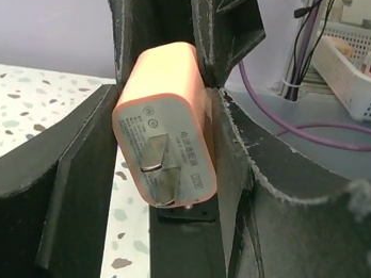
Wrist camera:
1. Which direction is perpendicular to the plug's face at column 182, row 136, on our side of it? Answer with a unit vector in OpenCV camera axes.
(-0.04, 0.50, -0.87)
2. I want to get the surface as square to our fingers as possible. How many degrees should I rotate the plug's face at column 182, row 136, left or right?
Turn it 3° right
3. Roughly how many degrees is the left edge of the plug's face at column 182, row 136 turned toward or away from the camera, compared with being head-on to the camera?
3° away from the camera
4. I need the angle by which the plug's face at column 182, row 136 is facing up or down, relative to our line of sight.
30° down
